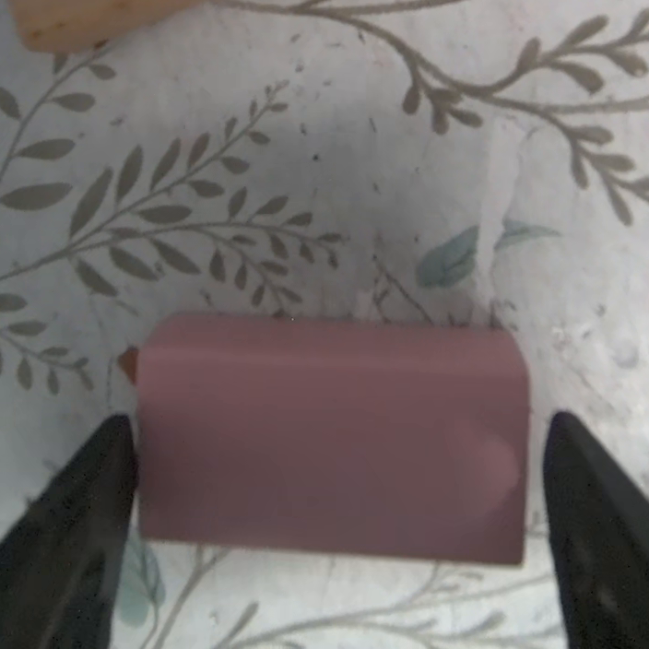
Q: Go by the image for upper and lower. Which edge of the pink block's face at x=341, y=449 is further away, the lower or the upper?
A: lower
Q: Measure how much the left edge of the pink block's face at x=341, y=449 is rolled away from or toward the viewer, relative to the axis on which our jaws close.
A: away by 4°
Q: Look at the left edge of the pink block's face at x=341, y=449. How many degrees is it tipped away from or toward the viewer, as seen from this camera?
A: away by 4°
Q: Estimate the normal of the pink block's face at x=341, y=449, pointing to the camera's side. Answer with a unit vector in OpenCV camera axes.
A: [-0.08, 0.33, -0.94]
